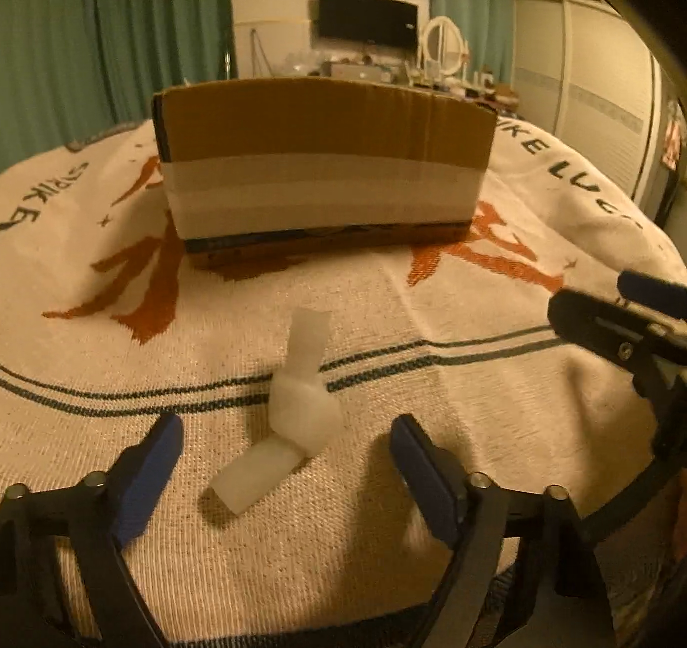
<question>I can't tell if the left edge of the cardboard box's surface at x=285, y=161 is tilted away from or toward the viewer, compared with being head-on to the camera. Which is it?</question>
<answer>toward</answer>
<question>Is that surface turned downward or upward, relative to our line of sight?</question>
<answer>down</answer>
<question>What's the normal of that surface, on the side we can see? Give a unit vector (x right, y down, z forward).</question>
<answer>(0.27, 0.70, -0.66)</answer>
